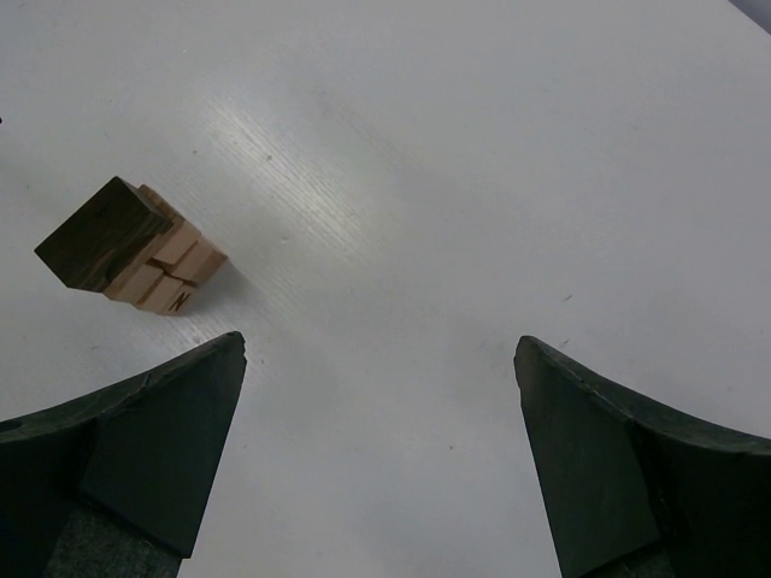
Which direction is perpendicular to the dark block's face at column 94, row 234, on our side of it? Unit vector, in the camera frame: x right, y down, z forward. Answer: (0.01, -0.11, -0.99)
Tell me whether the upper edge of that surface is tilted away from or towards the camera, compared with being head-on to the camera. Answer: Away.
